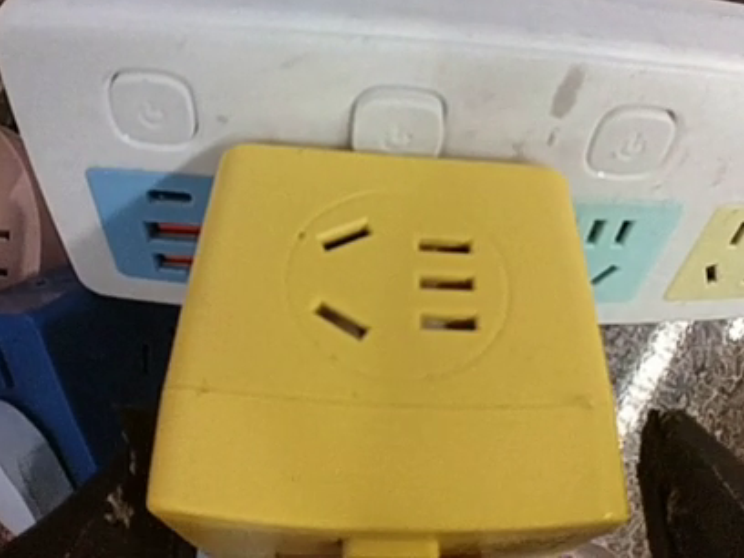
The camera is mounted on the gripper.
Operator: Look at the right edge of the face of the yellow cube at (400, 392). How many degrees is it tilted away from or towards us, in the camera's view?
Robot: away by 8 degrees
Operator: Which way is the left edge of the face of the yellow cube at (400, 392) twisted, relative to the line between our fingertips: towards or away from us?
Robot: towards
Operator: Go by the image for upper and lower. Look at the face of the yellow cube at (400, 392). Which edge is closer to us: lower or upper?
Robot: lower
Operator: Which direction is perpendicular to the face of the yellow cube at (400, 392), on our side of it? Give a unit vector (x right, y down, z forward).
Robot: x=0.09, y=-0.55, z=-0.83
